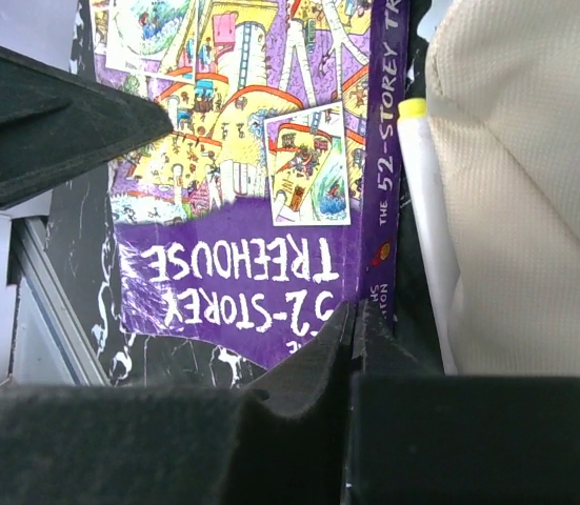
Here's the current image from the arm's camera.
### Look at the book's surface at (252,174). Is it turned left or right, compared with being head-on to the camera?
Left.

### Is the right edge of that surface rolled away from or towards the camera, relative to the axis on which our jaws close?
Towards the camera.

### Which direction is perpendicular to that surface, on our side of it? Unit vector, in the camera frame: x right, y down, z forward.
(-0.66, 0.13, -0.74)

